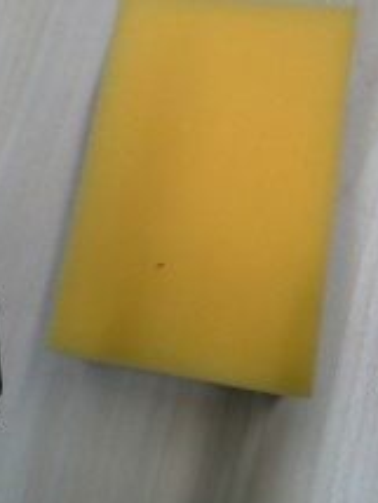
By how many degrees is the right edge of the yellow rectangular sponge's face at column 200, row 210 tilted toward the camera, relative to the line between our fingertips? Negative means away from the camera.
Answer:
5
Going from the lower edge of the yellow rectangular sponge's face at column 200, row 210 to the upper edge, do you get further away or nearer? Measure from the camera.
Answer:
Further away
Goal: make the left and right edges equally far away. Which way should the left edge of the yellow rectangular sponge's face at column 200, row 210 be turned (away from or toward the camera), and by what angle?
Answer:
0 deg
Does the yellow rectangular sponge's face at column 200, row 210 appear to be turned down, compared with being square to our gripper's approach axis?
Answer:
Nope
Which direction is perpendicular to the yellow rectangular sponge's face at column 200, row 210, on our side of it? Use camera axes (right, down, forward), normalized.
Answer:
x=-0.01, y=-0.25, z=-0.97
